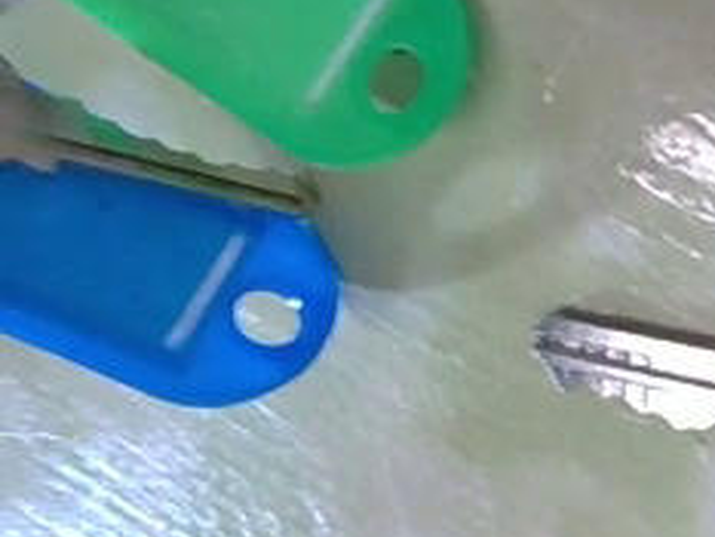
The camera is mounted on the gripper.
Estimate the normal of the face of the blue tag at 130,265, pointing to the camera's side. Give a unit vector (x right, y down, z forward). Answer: (0.09, -0.06, -0.99)
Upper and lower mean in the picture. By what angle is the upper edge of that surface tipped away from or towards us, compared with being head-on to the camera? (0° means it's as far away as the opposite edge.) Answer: 4 degrees away
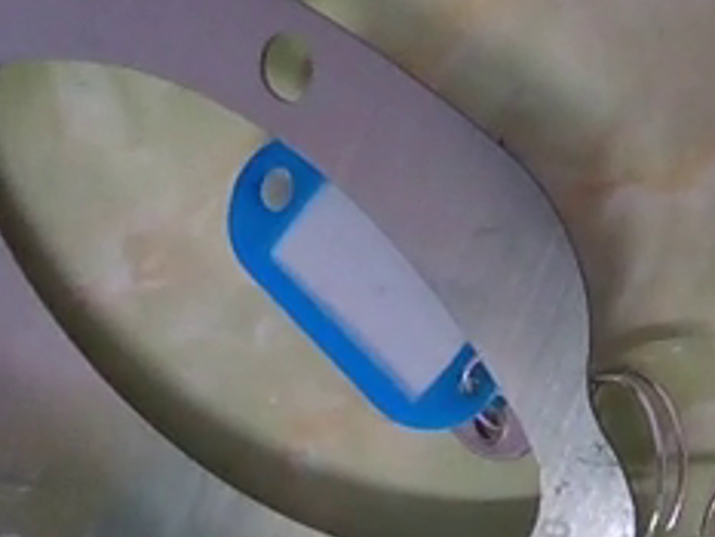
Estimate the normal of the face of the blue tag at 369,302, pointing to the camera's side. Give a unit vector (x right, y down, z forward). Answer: (-0.54, 0.08, -0.84)
